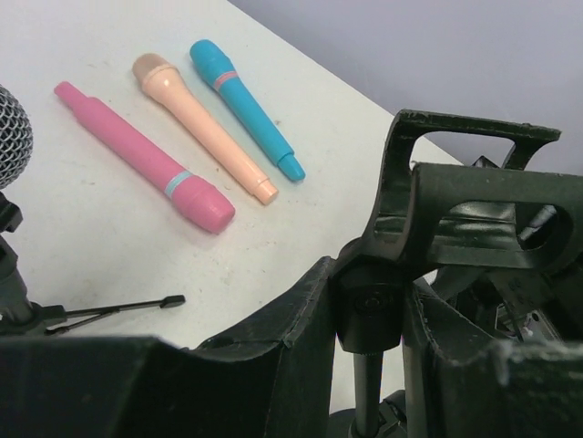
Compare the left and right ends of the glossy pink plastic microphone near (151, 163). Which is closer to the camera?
Right.
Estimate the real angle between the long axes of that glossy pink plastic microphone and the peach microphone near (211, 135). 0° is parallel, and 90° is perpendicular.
8°.
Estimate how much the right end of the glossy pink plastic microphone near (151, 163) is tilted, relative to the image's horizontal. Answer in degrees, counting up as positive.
-40
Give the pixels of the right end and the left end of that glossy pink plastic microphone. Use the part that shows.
(226, 225) and (58, 85)
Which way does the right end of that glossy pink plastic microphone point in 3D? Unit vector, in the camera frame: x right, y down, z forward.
[0.75, 0.63, -0.19]
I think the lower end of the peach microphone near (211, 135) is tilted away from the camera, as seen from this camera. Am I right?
No.
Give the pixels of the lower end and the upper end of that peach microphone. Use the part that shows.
(273, 199) and (137, 58)
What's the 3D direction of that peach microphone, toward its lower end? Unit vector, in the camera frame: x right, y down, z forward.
[0.69, 0.72, -0.09]
